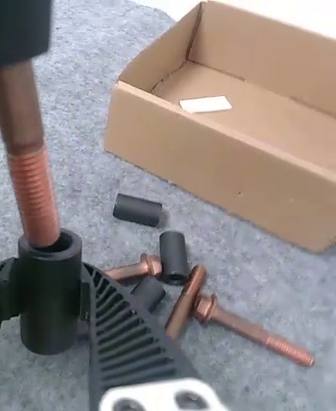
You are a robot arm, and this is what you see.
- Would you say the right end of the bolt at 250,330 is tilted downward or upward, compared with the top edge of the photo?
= downward
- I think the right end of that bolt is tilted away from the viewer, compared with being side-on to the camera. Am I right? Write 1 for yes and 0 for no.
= 1
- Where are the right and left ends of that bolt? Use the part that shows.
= 313,362 and 194,302
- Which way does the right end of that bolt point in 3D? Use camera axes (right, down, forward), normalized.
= x=0.89, y=0.44, z=0.11
